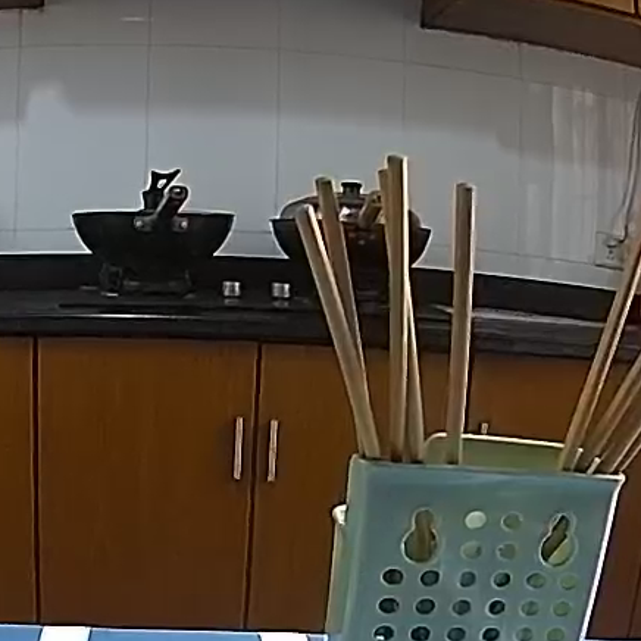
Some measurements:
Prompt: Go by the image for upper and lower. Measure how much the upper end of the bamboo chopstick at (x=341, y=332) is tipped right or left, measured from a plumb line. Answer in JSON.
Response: {"direction": "left", "degrees": 19}

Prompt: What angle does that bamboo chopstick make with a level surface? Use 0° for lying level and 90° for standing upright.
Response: 59°

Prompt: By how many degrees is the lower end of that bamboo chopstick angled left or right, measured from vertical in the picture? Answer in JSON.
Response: {"direction": "right", "degrees": 16}

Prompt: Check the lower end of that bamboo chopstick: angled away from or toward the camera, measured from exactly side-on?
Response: Away

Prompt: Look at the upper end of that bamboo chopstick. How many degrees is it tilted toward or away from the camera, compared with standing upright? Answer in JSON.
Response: {"direction": "toward", "degrees": 26}

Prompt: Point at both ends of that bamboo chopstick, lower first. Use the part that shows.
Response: (x=375, y=460) and (x=304, y=206)

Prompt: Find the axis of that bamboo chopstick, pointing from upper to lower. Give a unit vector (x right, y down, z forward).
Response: x=0.24, y=0.85, z=0.47

